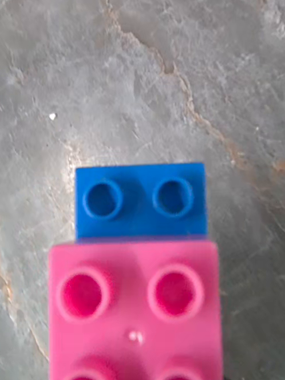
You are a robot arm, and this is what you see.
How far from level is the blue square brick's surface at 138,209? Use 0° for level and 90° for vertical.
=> 20 degrees
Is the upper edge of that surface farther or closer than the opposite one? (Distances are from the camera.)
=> Farther
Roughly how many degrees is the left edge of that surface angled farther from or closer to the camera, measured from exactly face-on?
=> Farther by 4 degrees
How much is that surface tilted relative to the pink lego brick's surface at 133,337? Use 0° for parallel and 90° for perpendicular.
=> 7 degrees
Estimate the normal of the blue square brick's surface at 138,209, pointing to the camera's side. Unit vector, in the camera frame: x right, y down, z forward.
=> x=-0.06, y=-0.22, z=-0.97
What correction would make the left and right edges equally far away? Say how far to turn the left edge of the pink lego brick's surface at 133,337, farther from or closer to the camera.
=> Turn it closer to the camera by 6 degrees
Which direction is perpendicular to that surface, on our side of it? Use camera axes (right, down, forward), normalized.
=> x=-0.09, y=-0.11, z=-0.99
